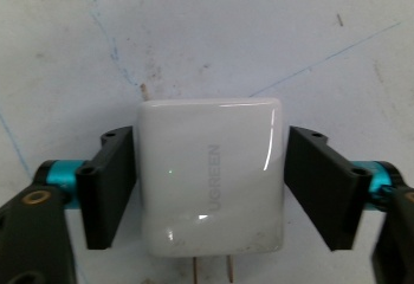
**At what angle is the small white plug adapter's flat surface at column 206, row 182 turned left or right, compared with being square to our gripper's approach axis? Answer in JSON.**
{"direction": "right", "degrees": 1}

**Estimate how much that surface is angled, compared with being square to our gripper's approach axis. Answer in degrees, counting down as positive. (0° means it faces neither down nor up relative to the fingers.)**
-17

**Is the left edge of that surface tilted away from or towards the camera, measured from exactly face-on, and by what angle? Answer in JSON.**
{"direction": "towards", "degrees": 5}

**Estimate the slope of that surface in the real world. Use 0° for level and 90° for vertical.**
2°

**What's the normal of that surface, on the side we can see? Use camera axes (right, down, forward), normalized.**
x=0.08, y=0.01, z=-1.00

